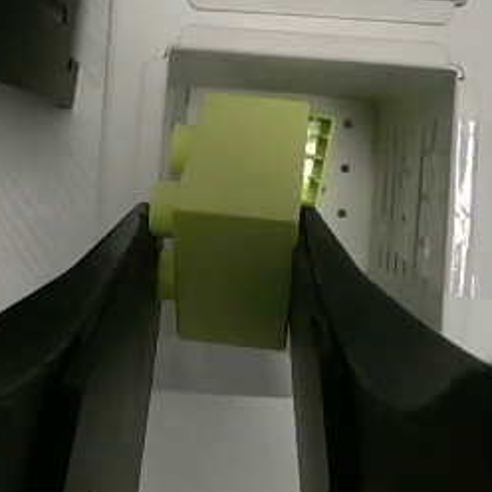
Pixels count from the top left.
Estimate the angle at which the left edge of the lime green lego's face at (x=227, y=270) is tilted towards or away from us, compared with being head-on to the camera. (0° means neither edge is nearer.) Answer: 9 degrees away
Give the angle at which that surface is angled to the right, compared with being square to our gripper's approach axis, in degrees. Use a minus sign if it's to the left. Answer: -5
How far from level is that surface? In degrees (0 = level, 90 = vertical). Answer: 37 degrees
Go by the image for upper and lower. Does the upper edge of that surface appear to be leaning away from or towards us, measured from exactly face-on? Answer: Towards
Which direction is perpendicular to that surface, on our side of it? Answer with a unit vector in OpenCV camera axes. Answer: x=-0.10, y=0.67, z=-0.74
